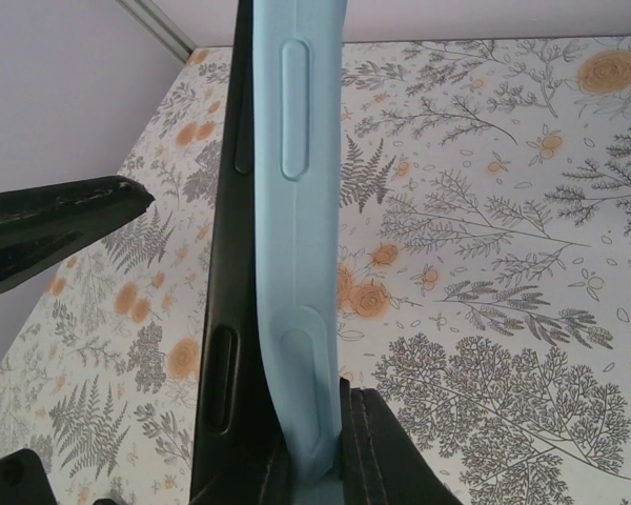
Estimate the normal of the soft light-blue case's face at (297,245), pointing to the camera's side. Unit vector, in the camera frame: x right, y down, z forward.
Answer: (0.13, 0.17, -0.98)
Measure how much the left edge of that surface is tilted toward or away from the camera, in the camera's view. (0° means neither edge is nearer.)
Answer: 5° toward
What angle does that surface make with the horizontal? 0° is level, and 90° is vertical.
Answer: 54°
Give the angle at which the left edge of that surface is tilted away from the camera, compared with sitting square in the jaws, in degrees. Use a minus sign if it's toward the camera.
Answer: -10
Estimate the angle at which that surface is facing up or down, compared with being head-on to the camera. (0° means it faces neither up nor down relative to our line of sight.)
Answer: 9° down
